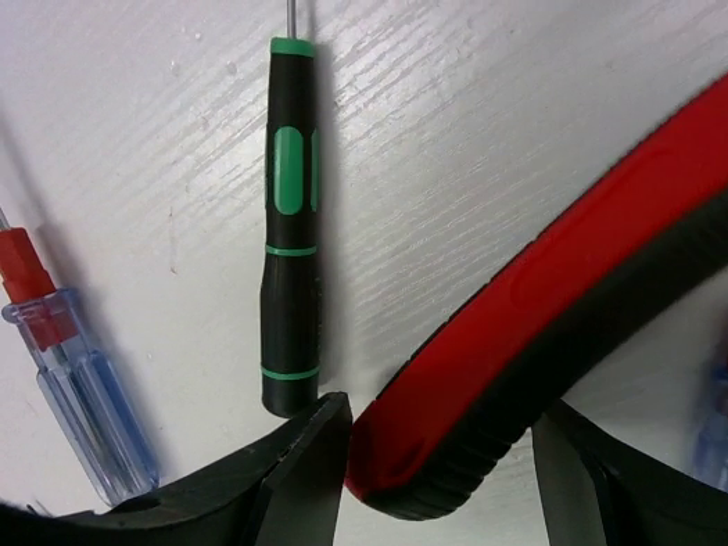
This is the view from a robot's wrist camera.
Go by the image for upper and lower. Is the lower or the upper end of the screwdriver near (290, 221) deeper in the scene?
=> Lower.
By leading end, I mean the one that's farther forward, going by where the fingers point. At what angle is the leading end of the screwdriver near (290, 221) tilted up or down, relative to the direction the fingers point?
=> 60° up.
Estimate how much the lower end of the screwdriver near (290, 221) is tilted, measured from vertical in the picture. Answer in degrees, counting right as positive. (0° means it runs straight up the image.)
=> 0
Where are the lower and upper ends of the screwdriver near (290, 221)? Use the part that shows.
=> (289, 417) and (293, 0)
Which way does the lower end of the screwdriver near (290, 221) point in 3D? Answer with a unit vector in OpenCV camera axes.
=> (-0.05, 0.97, 0.24)
